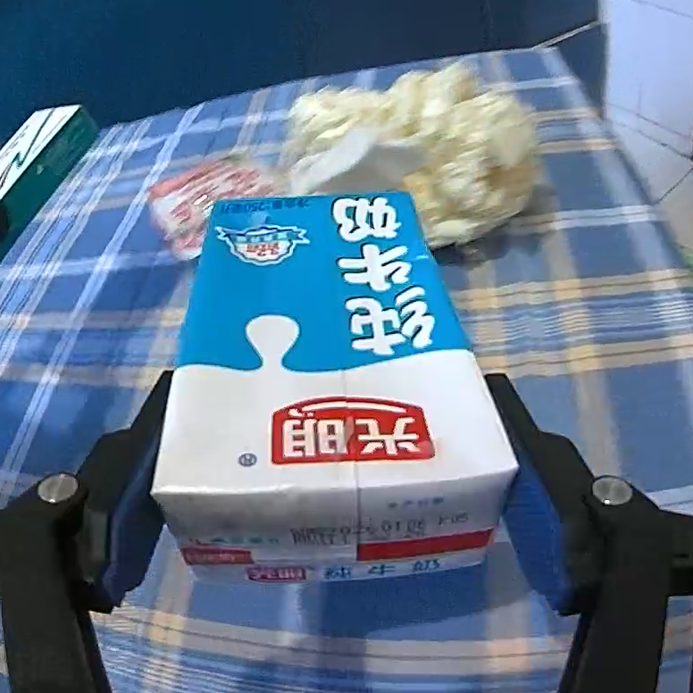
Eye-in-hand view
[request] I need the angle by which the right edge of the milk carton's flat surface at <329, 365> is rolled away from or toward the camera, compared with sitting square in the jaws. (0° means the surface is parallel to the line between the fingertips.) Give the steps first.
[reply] Normal (right, down, forward): [0.03, -0.72, -0.69]
Line between the fingertips: [1.00, 0.00, 0.03]
Result: Away by 1 degree.
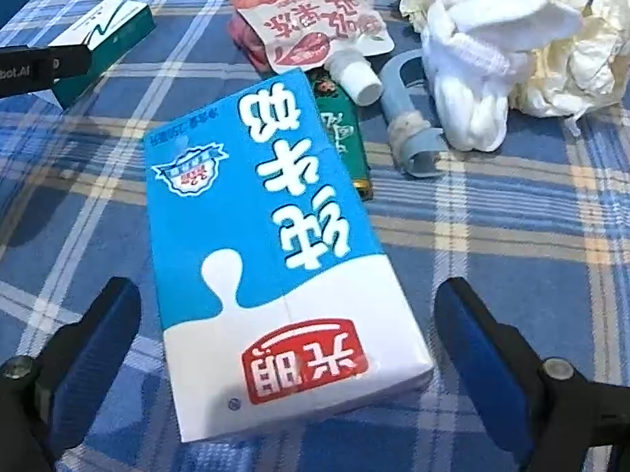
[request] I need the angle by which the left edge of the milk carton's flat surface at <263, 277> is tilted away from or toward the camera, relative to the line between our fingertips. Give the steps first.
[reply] Normal (right, down, forward): [-0.20, -0.43, -0.88]
Line between the fingertips: [1.00, 0.00, 0.08]
Result: Away by 16 degrees.
